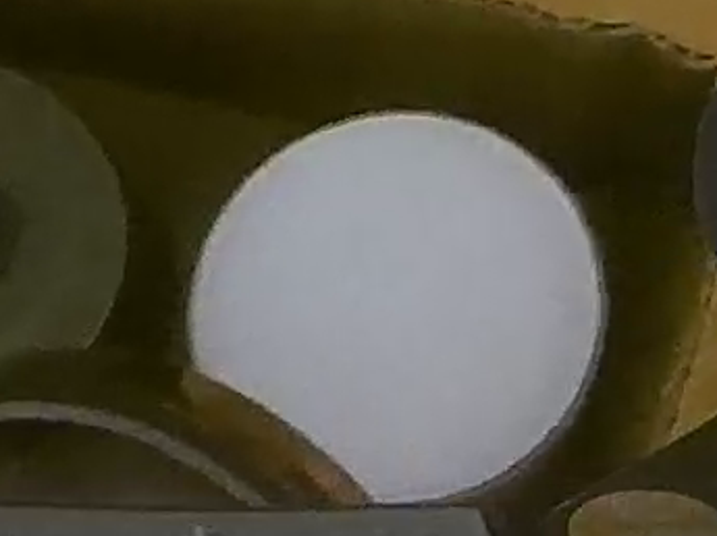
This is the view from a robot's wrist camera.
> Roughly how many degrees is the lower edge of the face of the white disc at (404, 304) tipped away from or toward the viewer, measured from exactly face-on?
Toward the viewer by 10°
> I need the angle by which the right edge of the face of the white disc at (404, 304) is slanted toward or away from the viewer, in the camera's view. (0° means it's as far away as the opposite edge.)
Toward the viewer by 5°
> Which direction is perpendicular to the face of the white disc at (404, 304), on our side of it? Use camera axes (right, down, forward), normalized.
[-0.11, -0.19, -0.98]
